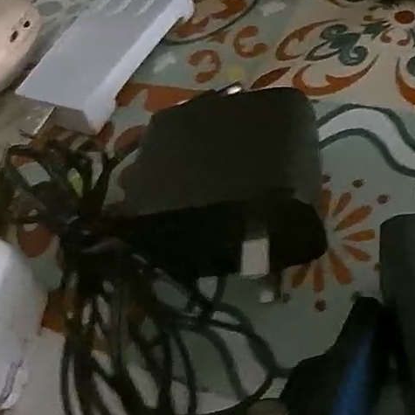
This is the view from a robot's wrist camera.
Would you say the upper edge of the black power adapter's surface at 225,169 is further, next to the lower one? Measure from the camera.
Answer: Yep
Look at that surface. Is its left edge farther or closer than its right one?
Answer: Farther
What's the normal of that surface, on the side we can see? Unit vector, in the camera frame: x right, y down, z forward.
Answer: (-0.35, -0.59, -0.73)
